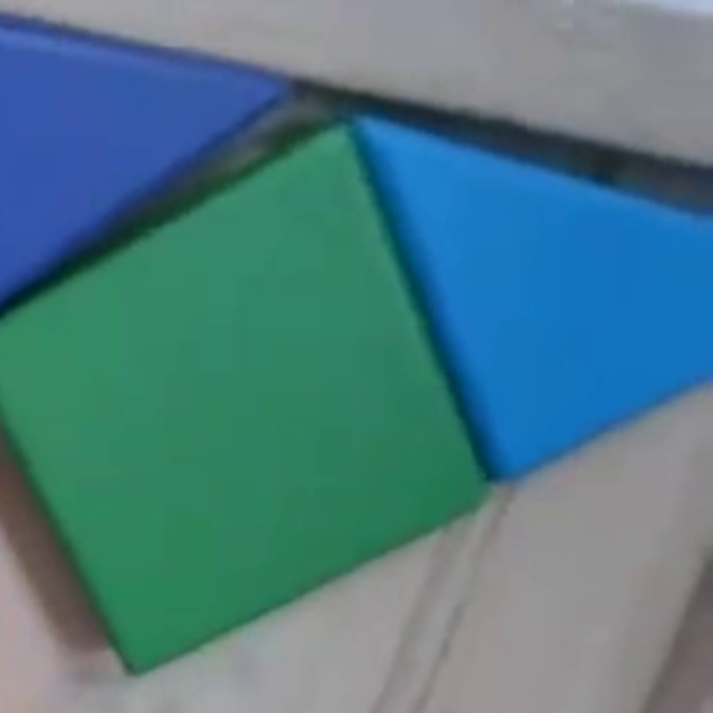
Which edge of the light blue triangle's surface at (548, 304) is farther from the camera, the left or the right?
right
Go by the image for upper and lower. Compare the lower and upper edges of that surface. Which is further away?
lower
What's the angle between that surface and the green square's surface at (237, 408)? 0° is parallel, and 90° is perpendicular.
2 degrees
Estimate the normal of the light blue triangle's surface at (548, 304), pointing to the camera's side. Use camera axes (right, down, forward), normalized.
(0.32, 0.16, -0.93)
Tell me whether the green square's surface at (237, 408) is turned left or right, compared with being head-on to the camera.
right
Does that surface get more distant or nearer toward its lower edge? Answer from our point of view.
more distant
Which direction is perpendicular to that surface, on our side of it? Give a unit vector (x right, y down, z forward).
(0.34, 0.18, -0.92)
